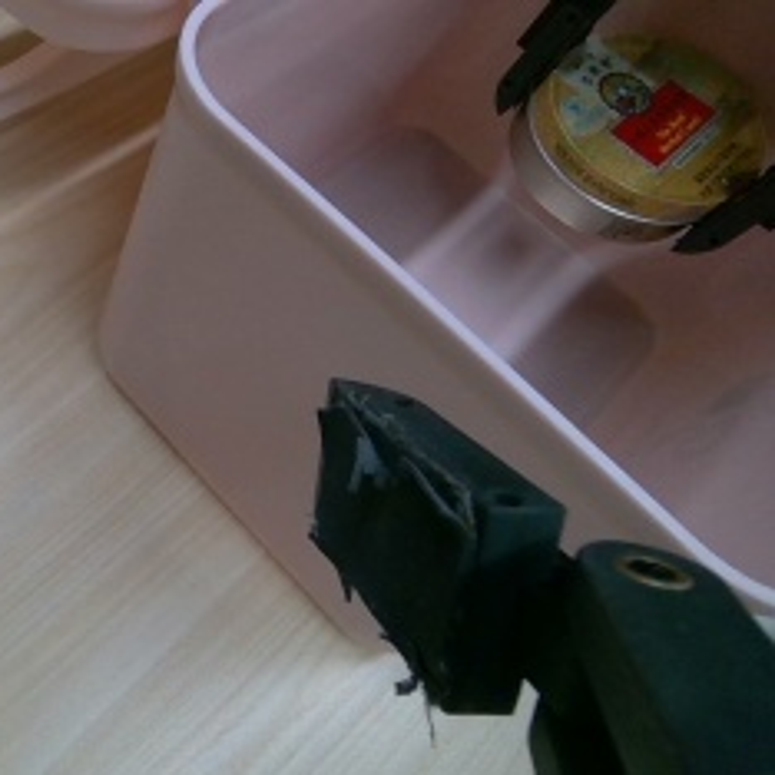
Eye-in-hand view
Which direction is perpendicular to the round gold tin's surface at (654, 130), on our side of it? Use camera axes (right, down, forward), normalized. x=0.36, y=-0.34, z=-0.87
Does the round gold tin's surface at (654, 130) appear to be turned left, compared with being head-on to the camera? no
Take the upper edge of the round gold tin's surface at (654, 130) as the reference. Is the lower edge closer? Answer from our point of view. yes
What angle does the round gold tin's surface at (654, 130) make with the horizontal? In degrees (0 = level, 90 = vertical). 10°
